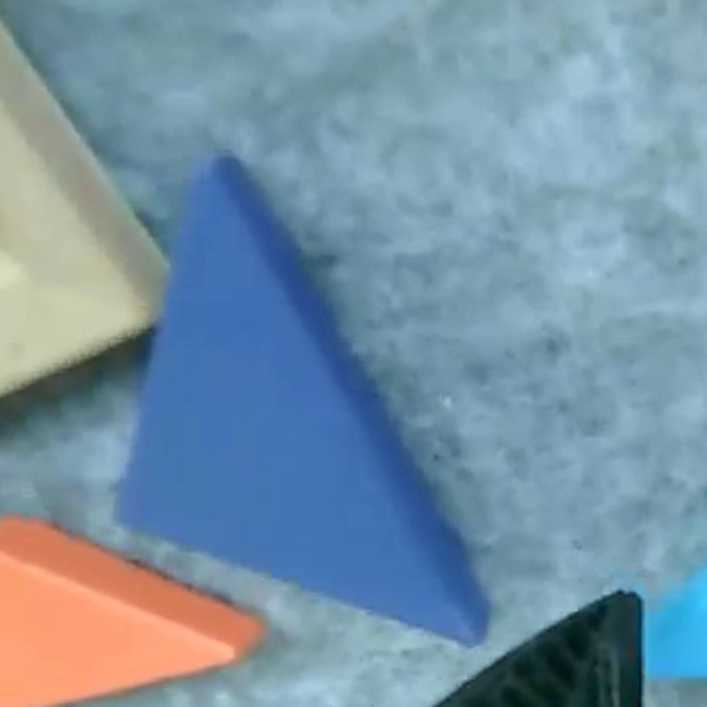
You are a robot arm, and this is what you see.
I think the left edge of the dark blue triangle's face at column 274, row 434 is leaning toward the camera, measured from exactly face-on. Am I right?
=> no
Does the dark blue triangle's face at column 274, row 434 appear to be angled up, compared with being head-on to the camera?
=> no
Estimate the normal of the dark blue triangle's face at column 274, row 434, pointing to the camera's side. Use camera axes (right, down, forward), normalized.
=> (-0.28, 0.36, -0.89)
